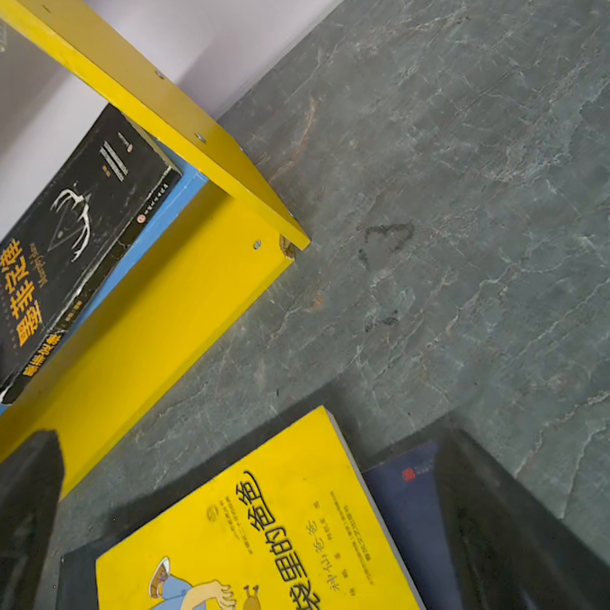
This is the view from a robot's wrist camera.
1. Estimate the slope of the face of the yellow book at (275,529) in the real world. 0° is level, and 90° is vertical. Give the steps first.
Normal (right, down, forward): [-0.38, -0.28, -0.88]
Up: [-0.51, -0.29, -0.81]
Result: 8 degrees
